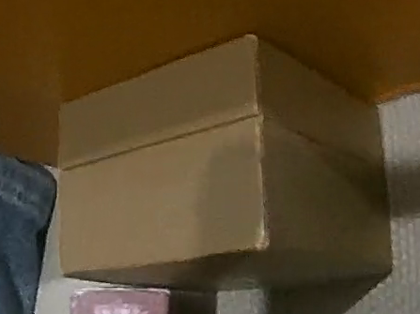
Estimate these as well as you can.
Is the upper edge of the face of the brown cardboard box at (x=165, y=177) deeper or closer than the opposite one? deeper
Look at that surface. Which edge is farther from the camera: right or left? the left edge
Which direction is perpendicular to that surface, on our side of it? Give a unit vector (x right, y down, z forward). x=-0.59, y=-0.18, z=-0.78
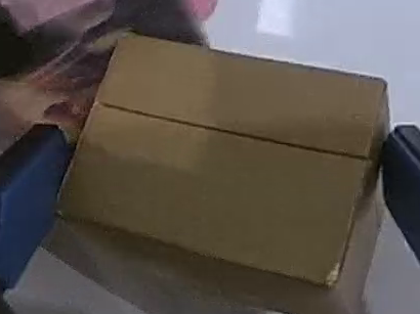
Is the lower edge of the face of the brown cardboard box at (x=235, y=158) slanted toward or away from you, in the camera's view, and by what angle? toward me by 17°
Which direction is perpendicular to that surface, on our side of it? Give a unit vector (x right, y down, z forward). x=-0.19, y=-0.29, z=-0.94
